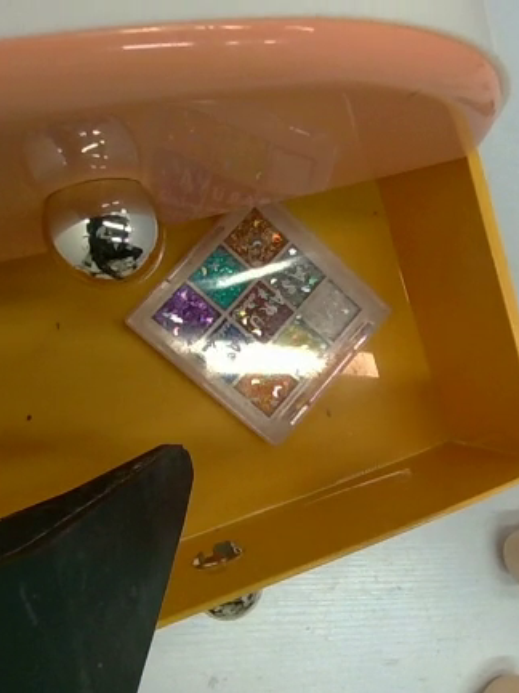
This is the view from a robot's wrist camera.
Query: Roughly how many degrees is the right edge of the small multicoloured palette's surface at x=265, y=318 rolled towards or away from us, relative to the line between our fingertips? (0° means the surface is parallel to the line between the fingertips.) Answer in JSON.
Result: {"direction": "away", "degrees": 19}
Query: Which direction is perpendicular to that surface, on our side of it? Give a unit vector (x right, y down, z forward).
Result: (0.13, -0.01, -0.99)
